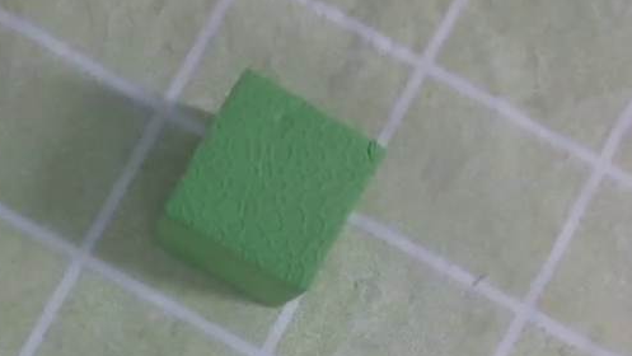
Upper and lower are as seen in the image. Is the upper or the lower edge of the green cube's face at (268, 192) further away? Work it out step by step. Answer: Normal (right, down, forward): [0.21, -0.22, -0.95]
Result: Upper.
